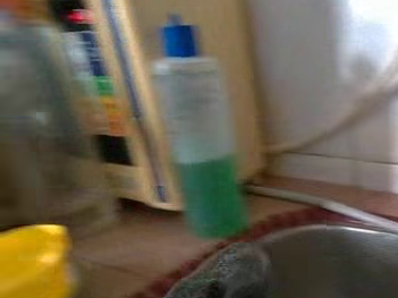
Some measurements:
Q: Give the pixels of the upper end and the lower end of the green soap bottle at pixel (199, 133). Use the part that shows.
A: (177, 16) and (220, 237)
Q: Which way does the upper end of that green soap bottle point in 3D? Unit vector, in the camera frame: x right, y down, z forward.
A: [-0.16, -0.97, -0.20]
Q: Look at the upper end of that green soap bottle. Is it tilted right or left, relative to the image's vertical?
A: Left.
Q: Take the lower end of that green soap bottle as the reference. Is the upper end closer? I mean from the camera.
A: Yes.
